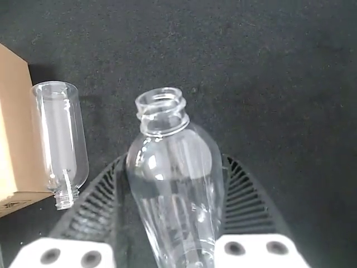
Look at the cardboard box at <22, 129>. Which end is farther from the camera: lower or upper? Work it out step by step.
Ends: upper <15, 45>; lower <28, 211>
Axis, lower to upper (right, down, forward): x=-0.33, y=-0.85, z=0.41
Result: Upper.
